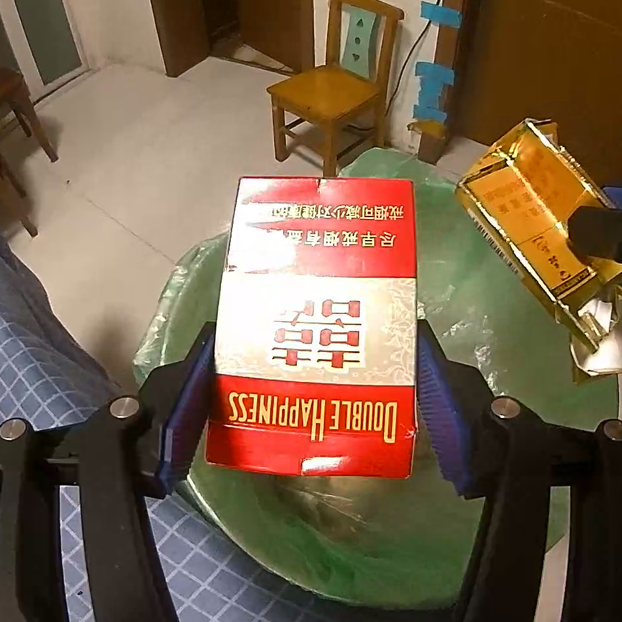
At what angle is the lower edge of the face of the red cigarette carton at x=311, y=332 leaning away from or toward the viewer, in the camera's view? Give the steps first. Normal (right, down, forward): (-0.07, -0.17, -0.98)
Result: 7° toward
